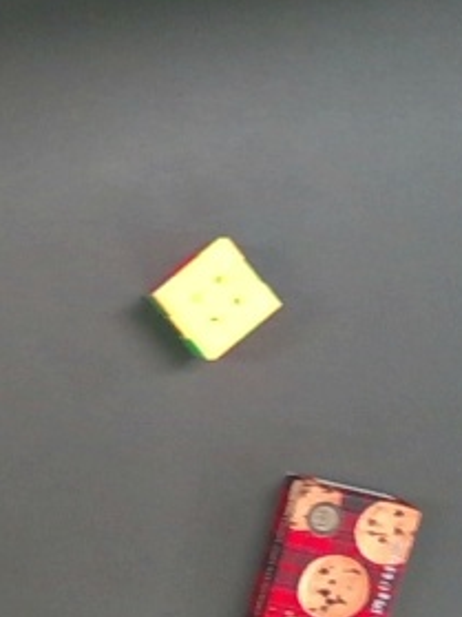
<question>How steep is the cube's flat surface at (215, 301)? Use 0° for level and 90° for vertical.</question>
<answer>1 deg.</answer>
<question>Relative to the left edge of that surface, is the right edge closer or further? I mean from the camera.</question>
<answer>Further.</answer>
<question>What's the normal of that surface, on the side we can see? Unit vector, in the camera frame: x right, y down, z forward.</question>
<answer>[0.20, 0.04, -0.98]</answer>
